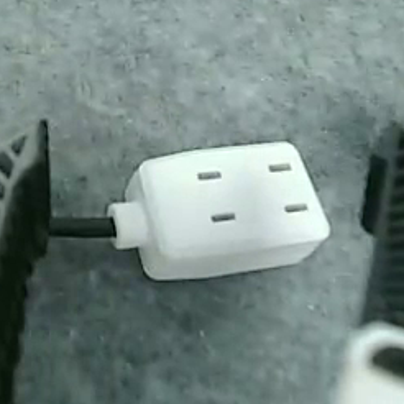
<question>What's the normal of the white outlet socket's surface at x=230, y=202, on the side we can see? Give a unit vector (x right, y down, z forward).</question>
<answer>[0.27, -0.39, -0.88]</answer>
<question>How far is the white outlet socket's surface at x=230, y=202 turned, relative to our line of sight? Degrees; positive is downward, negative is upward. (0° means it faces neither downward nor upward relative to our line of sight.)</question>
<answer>-24</answer>
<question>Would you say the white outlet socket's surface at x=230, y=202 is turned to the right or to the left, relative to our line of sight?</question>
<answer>Right</answer>
